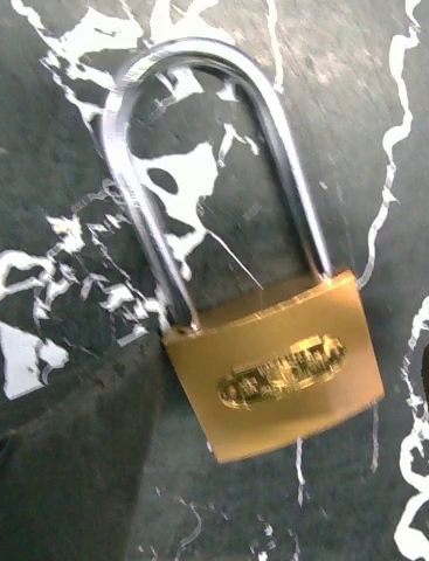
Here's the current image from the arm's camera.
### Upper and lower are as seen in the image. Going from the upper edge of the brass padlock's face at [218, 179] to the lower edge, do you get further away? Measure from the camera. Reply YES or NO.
YES

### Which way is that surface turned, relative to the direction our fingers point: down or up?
Up

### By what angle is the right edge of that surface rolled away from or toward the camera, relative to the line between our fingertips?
14 degrees away from the camera

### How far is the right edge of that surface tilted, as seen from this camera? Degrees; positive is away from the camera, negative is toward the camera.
5

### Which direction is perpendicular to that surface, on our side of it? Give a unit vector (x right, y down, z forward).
x=0.09, y=0.34, z=-0.94

